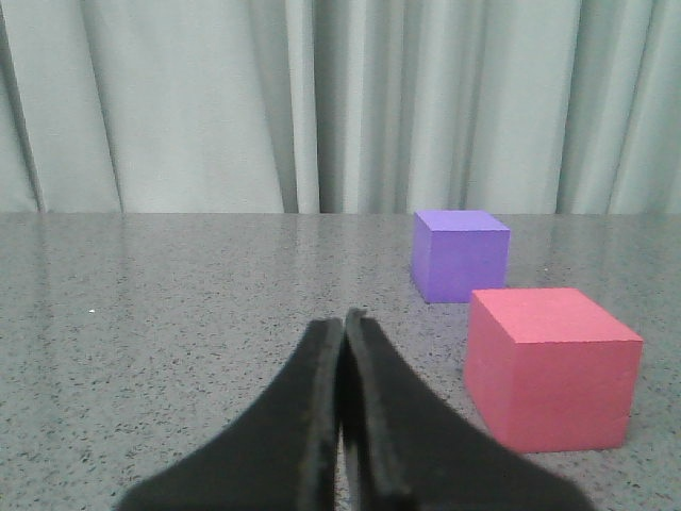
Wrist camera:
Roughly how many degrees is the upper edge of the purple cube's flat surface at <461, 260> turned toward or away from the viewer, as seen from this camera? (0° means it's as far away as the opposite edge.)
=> 21° toward the viewer.
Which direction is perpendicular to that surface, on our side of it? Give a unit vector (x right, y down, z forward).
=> x=0.06, y=0.33, z=-0.94
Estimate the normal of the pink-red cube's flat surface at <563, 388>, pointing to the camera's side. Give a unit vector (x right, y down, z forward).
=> x=0.07, y=0.34, z=-0.94
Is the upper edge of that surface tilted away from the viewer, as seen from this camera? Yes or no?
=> No.
